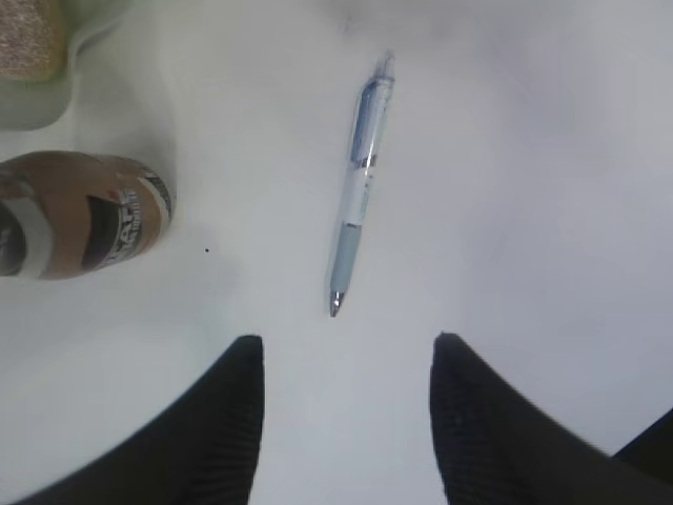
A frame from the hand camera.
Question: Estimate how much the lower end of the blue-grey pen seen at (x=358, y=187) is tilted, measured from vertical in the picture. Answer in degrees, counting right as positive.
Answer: -11

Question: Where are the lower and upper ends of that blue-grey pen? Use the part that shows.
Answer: (x=334, y=317) and (x=384, y=50)

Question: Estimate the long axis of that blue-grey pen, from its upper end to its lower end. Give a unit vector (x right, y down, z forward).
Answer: (-0.18, 0.98, 0.12)

